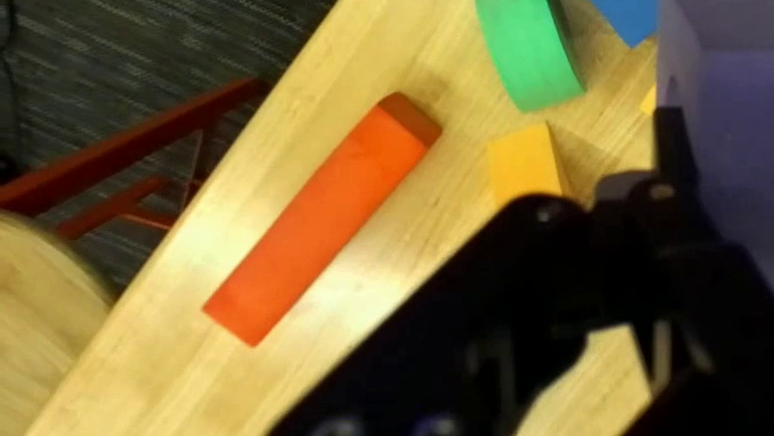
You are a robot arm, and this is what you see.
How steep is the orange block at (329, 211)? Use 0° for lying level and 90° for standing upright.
2 degrees
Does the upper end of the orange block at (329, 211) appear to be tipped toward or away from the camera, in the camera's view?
Toward the camera
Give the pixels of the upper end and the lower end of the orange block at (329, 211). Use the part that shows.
(419, 108) and (225, 328)
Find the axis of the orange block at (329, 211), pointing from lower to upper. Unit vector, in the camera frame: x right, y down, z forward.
(0.59, -0.70, -0.40)
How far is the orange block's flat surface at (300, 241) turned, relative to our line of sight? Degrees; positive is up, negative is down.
-22
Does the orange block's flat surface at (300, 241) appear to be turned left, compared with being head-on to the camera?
Yes
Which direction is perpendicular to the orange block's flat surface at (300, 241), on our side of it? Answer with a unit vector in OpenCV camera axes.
(-0.24, 0.34, -0.91)
